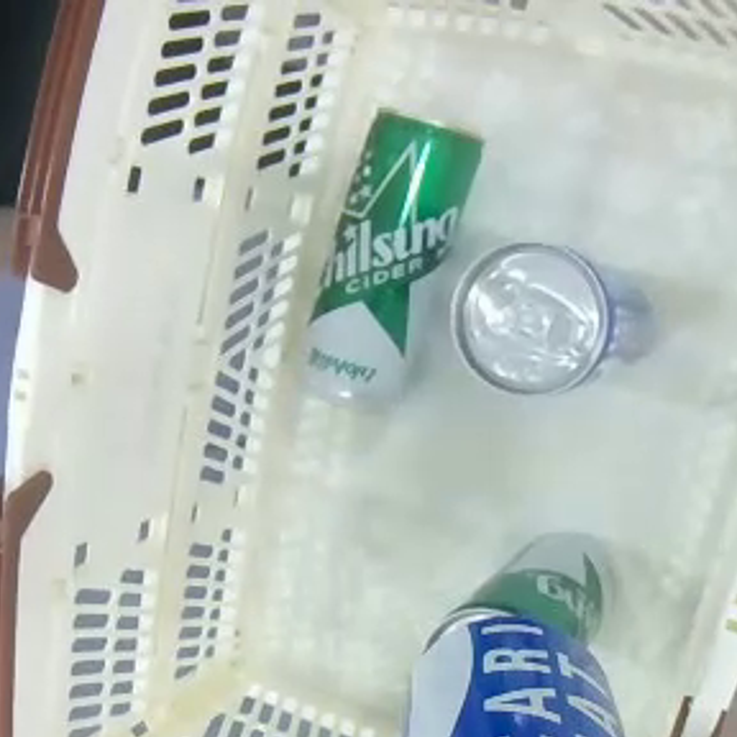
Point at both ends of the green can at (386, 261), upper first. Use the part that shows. (435, 123) and (340, 400)
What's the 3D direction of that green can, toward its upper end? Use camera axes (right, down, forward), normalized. [0.30, -0.94, -0.17]
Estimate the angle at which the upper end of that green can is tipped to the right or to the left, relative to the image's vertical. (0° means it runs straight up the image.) Right by 19°.
